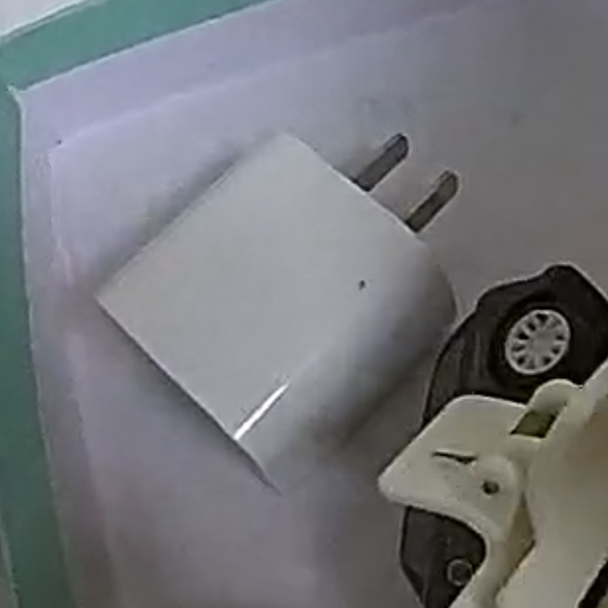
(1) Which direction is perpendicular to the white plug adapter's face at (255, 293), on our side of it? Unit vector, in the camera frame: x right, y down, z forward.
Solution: x=-0.21, y=-0.44, z=-0.87
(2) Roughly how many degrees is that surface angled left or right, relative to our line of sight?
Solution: left by 16 degrees
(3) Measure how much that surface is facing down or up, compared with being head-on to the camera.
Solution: up by 28 degrees
